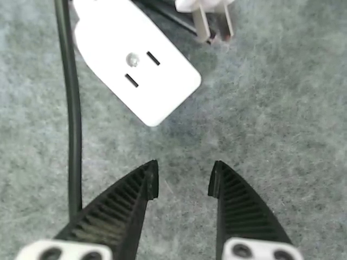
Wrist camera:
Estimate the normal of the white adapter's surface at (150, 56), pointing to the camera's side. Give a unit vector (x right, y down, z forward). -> x=0.01, y=0.22, z=-0.97
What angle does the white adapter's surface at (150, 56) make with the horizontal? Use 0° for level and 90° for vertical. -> 2°
